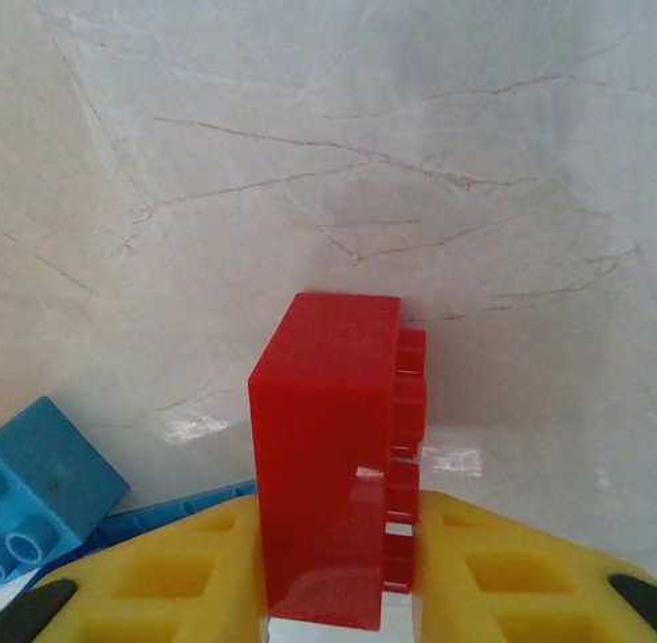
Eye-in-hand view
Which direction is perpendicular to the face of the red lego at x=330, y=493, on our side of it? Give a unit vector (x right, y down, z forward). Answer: x=-0.13, y=0.41, z=-0.90
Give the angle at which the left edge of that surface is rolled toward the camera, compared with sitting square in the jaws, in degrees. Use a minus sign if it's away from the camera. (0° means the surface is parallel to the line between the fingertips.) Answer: -7
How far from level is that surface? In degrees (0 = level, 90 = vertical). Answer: 6°
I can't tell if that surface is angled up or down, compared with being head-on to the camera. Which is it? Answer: down
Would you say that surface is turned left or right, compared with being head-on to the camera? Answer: left
